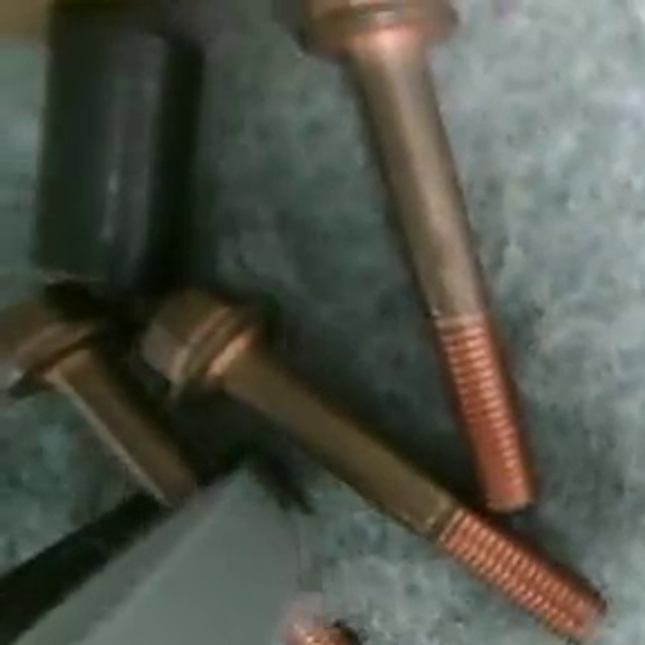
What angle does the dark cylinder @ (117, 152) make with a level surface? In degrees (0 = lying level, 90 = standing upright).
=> 1°.
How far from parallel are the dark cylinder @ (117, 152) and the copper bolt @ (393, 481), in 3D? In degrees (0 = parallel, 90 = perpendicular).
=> 67°.
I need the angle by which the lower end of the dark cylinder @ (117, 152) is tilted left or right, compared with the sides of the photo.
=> Left by 7°.
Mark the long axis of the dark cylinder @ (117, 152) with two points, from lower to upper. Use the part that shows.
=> (101, 297) and (137, 1)
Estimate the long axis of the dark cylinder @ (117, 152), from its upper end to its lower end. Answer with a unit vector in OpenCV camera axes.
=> (-0.19, 0.96, 0.18)
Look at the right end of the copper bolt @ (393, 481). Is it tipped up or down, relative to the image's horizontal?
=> Down.
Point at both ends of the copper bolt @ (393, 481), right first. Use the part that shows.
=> (594, 629) and (158, 309)
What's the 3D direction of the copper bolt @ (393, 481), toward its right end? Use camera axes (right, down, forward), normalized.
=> (0.76, 0.60, -0.24)
